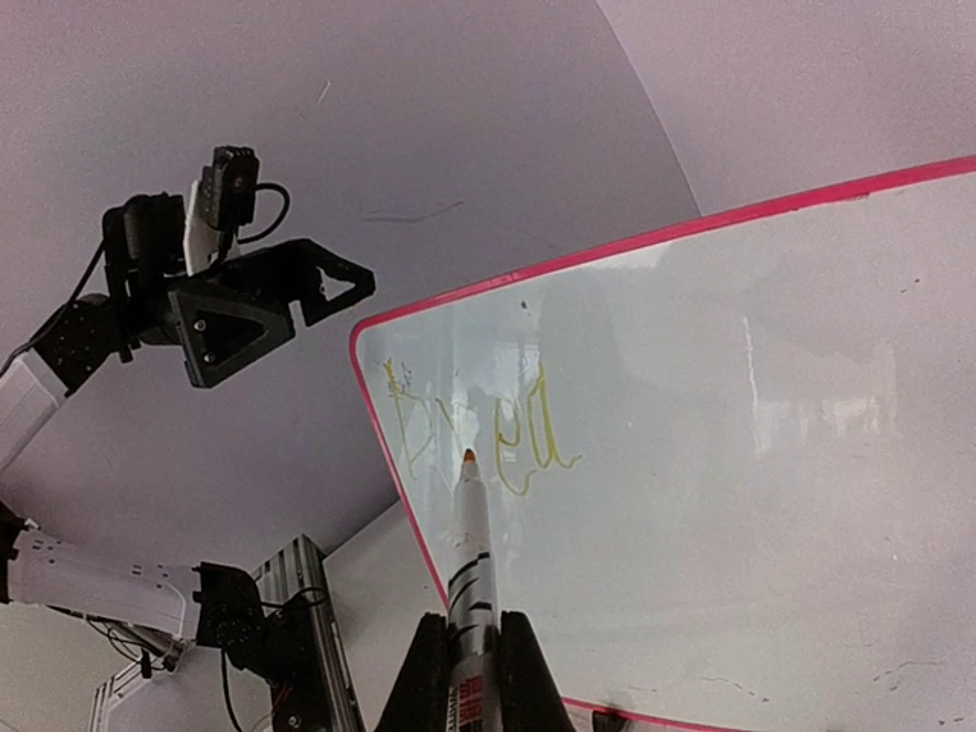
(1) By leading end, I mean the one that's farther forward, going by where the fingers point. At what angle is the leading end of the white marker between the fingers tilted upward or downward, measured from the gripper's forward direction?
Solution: Downward by 2 deg.
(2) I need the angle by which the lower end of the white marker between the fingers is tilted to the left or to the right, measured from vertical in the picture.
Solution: To the right by 1 deg.
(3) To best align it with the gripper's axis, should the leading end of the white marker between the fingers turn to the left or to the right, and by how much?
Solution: Turn it to the right by 1 deg.
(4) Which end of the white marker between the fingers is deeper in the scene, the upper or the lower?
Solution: The upper end.
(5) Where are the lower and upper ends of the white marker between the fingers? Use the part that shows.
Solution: (475, 731) and (471, 449)
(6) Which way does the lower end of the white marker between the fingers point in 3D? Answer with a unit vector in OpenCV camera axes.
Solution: [0.04, 0.41, -0.91]
